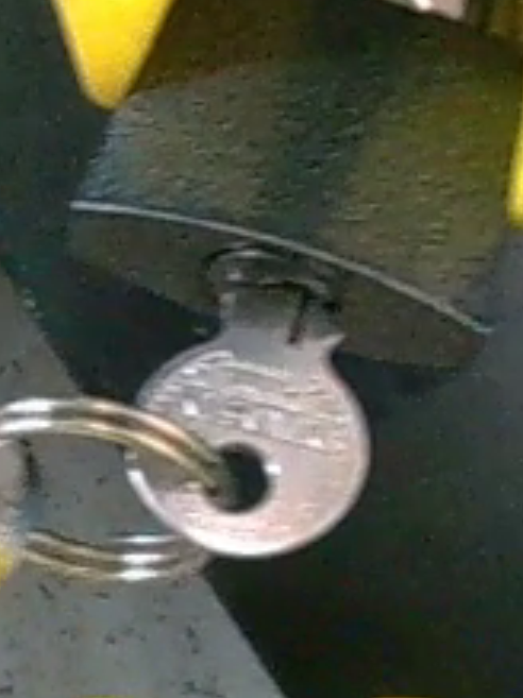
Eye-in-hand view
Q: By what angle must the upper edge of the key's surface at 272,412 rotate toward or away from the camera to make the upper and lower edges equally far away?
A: turn it toward the camera by 2°
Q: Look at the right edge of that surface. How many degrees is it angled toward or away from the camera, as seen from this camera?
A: toward by 3°
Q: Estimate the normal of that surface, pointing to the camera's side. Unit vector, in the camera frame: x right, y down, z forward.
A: x=-0.05, y=-0.08, z=-1.00
